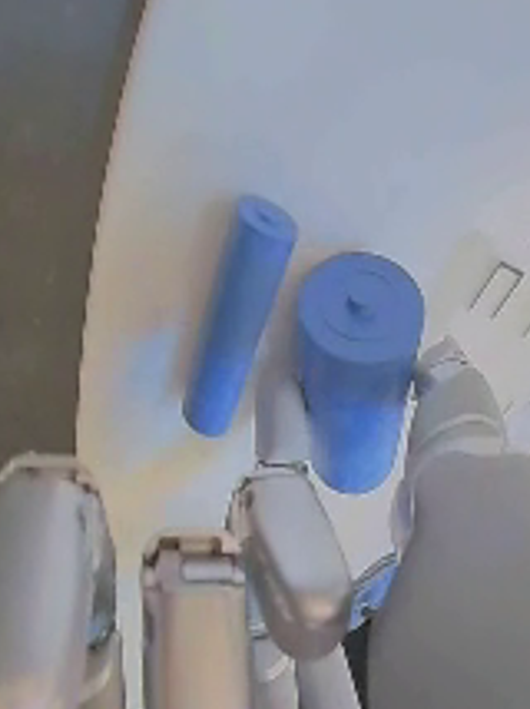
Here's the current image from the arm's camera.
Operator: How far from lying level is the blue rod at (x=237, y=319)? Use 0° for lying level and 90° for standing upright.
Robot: 1 degree
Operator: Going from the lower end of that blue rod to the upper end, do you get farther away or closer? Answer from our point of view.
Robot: closer
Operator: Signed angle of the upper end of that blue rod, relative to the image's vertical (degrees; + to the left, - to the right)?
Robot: -17
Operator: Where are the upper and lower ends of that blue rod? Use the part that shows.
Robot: (x=274, y=204) and (x=204, y=436)
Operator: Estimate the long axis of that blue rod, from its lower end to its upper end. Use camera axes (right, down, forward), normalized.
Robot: [0.32, -0.76, -0.57]
